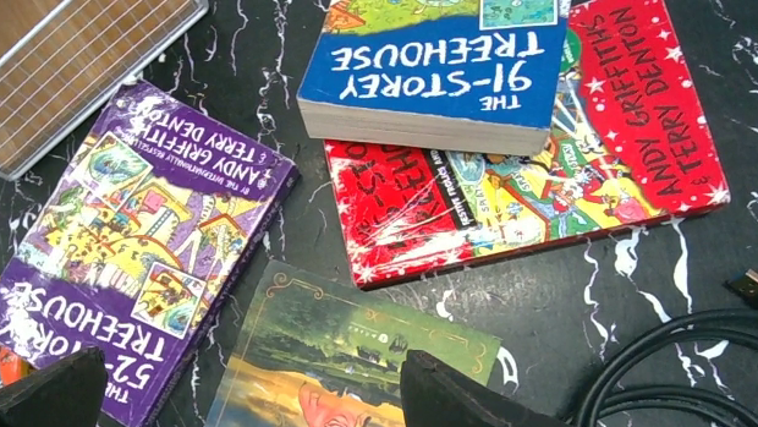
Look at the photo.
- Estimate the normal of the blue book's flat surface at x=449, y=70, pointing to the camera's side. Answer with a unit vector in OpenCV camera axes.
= x=-0.06, y=-0.47, z=-0.88
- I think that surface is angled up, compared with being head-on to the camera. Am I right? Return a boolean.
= true
